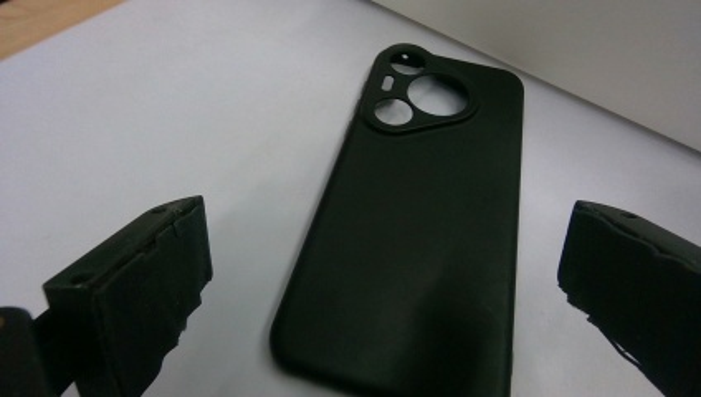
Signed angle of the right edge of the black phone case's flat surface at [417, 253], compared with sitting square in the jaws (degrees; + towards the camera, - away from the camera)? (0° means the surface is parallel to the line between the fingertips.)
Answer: -3
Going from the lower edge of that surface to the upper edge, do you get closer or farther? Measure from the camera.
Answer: farther
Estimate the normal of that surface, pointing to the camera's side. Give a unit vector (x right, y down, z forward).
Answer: x=0.05, y=-0.51, z=-0.86
